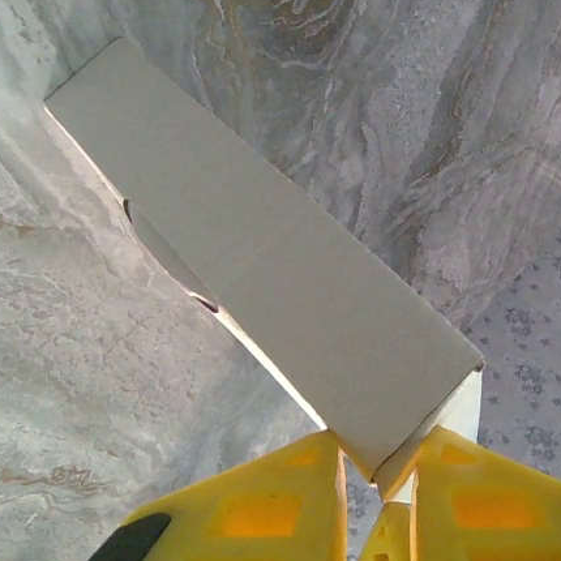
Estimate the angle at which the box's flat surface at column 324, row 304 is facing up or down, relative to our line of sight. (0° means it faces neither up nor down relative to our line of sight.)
19° up
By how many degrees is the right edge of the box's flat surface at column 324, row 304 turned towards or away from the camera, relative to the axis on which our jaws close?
7° towards the camera
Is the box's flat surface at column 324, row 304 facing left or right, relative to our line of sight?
left
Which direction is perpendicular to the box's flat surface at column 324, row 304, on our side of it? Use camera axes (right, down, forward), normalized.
(-0.27, -0.36, -0.89)
